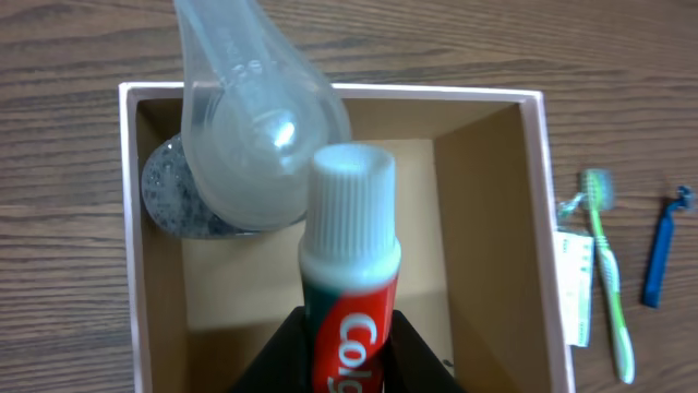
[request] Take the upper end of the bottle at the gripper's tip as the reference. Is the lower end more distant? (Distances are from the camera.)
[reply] Yes
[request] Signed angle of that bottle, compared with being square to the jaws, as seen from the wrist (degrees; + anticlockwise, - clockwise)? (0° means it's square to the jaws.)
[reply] 0
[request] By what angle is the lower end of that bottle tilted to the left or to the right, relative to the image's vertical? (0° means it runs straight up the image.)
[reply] 0 degrees
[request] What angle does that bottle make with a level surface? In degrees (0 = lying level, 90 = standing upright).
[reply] 21 degrees
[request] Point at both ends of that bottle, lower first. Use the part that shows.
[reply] (350, 392) and (350, 144)
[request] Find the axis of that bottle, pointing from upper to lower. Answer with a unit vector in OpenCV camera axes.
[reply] [0.00, 0.95, 0.31]
